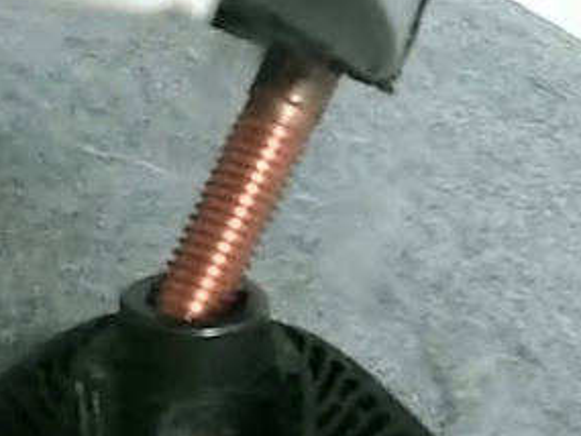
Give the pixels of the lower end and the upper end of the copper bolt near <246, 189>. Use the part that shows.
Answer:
<180, 321> and <313, 58>
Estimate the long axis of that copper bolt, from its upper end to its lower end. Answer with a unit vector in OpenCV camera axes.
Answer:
(-0.45, 0.89, -0.06)
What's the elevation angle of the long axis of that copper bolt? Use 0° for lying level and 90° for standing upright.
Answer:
47 degrees
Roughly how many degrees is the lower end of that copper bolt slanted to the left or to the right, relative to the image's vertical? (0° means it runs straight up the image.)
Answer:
27 degrees left
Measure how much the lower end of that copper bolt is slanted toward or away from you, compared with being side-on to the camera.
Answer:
4 degrees toward
